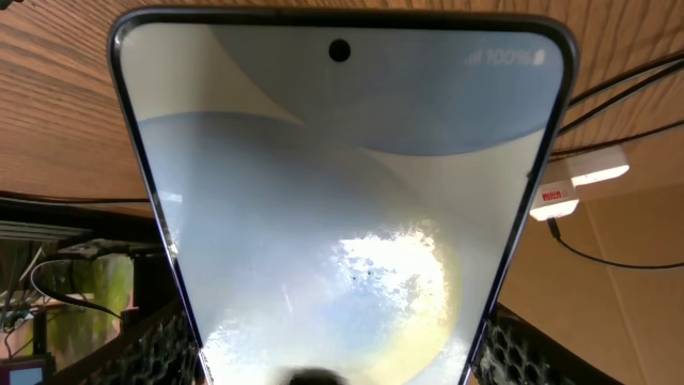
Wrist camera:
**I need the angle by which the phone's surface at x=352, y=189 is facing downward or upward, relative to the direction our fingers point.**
downward by 2 deg

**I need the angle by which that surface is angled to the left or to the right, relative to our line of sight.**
to the left by 1 deg

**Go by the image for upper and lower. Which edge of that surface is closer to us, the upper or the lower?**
the upper edge

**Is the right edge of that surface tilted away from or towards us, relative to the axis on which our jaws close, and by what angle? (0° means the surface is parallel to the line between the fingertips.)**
towards us by 2 deg

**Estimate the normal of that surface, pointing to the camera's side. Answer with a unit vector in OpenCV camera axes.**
(-0.05, 0.47, -0.88)

